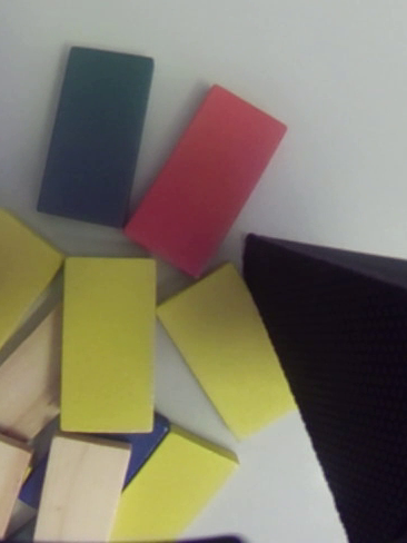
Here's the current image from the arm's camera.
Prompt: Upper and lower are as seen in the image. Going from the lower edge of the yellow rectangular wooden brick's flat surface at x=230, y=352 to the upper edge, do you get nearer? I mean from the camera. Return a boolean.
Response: true

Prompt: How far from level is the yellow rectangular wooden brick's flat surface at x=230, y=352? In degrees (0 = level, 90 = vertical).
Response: 1 degree

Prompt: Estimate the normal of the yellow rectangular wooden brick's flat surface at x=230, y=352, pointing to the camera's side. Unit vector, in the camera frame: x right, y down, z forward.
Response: x=0.06, y=0.13, z=-0.99

